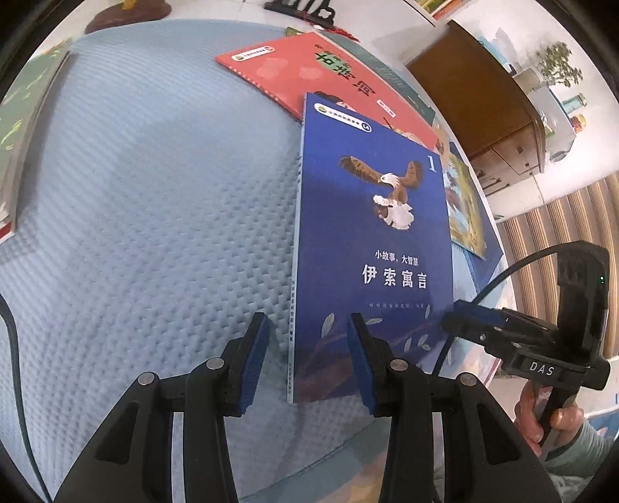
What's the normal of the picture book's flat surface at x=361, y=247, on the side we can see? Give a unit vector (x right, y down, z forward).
[0.43, -0.21, -0.88]

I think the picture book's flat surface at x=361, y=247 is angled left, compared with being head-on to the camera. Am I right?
no

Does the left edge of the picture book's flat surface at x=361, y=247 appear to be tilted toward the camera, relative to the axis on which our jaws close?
yes

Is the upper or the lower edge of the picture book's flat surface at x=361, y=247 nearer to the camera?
lower

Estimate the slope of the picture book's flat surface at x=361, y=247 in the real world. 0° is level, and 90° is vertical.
5 degrees

